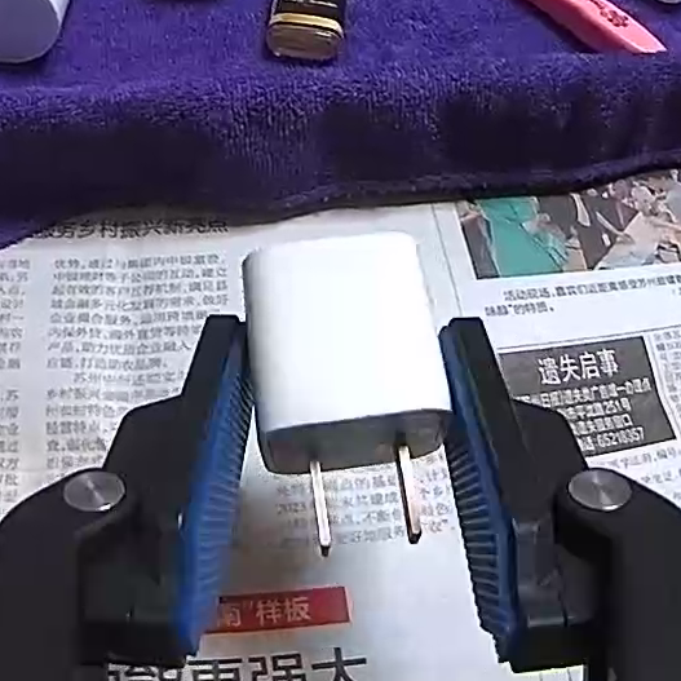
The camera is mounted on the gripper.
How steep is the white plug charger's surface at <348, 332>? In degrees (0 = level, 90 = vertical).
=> 6 degrees
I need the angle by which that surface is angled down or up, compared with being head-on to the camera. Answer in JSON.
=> {"direction": "up", "degrees": 23}
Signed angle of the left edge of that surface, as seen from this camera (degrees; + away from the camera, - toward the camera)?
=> -5
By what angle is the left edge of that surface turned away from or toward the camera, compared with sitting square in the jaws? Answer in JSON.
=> {"direction": "toward", "degrees": 4}
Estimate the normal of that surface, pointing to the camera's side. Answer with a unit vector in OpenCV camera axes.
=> (0.08, -0.38, -0.92)
